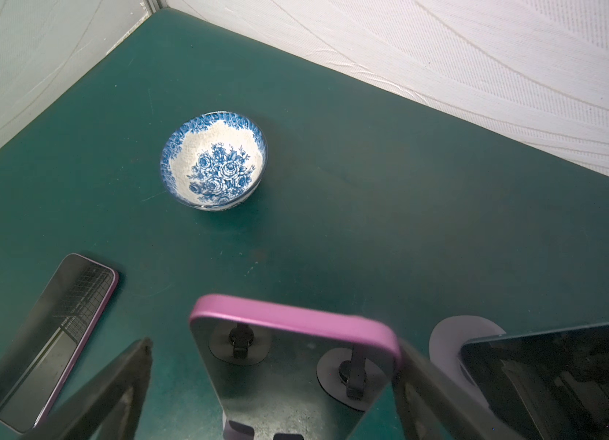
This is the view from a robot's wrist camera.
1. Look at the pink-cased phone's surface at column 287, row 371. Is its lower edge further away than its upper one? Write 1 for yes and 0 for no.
1
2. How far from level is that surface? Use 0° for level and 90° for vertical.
63 degrees.
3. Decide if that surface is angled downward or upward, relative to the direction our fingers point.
Down.
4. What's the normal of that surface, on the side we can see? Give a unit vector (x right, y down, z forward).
(-0.06, 0.64, -0.77)
